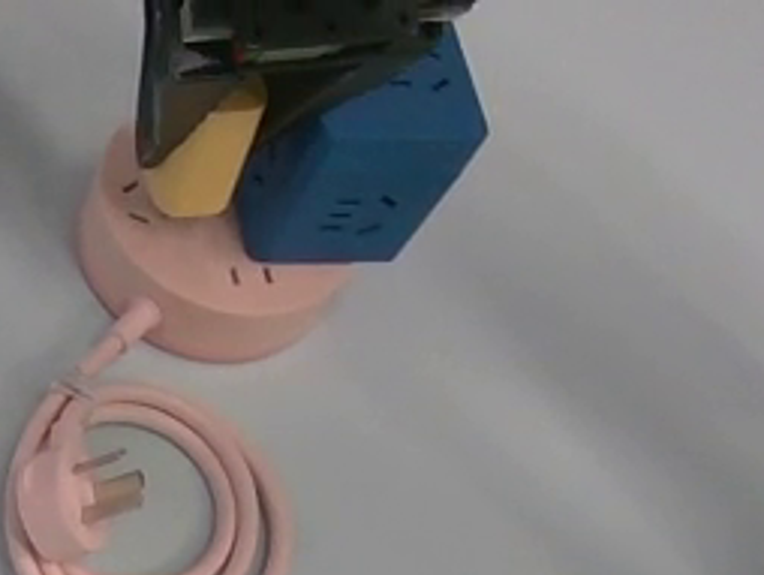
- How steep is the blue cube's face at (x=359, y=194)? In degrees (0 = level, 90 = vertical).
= 88°
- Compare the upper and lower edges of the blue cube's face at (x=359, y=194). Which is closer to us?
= the upper edge
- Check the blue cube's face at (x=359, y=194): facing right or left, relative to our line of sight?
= right
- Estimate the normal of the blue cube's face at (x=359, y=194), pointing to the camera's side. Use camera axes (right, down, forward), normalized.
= (0.23, 0.82, -0.53)
